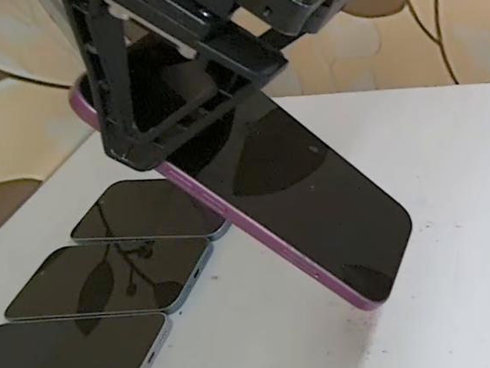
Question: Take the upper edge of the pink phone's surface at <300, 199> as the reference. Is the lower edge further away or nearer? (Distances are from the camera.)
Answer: Nearer

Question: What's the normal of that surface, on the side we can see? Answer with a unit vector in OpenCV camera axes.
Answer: (0.32, -0.61, -0.73)

